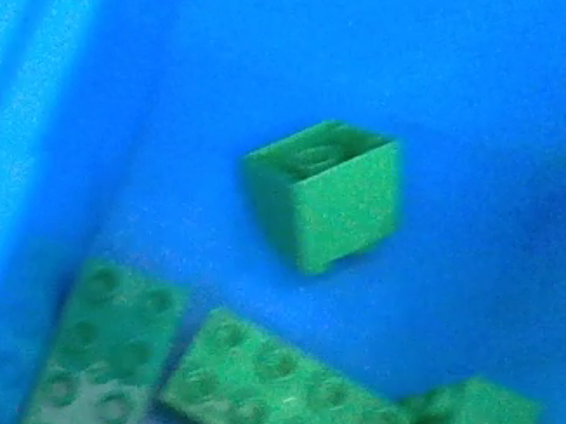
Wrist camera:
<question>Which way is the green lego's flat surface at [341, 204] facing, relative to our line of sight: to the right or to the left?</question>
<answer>Right</answer>
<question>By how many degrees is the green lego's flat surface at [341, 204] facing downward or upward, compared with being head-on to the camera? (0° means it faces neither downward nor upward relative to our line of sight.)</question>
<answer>22° down</answer>
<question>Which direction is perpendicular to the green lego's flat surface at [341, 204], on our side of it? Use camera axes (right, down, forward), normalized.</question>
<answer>[0.50, 0.31, -0.81]</answer>
